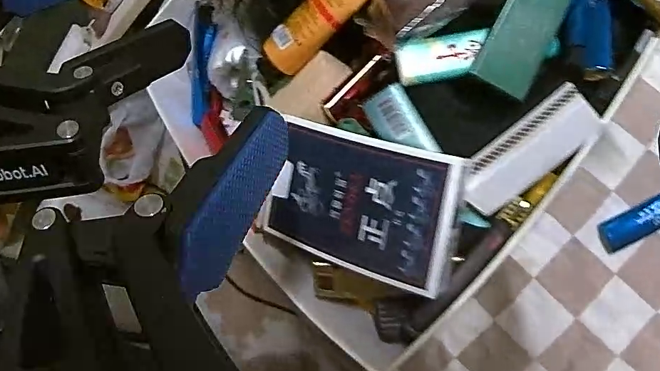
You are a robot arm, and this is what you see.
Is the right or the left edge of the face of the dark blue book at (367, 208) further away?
Left.
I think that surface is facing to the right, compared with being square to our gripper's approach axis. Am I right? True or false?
False.
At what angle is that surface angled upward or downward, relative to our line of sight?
4° down.
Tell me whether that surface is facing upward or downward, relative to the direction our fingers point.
Up.
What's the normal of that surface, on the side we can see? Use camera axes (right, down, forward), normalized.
[-0.56, 0.01, -0.83]
